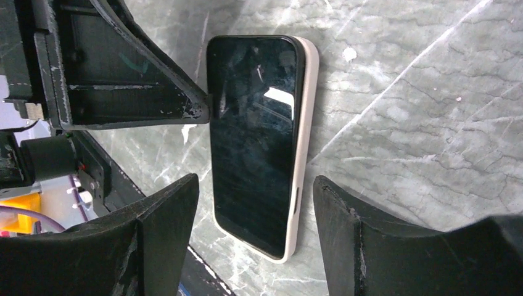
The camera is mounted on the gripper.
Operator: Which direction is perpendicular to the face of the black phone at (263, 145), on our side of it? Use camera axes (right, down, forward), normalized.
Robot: (-0.59, 0.25, -0.77)
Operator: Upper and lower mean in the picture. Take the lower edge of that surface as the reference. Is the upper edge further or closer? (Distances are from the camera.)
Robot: closer
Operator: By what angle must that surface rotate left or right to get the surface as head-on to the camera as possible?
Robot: turn it right by 37 deg
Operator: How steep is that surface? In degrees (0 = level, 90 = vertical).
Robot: 4 deg
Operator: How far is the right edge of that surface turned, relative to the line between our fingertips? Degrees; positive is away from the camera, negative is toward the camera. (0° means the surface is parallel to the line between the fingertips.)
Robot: -35
